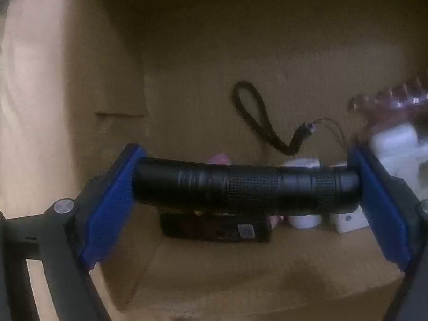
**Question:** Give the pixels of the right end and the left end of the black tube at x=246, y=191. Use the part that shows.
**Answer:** x=360, y=189 and x=133, y=179

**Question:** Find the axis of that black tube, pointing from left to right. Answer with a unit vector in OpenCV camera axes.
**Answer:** x=0.98, y=0.05, z=-0.19

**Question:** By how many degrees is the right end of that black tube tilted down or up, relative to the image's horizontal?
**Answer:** down by 3°

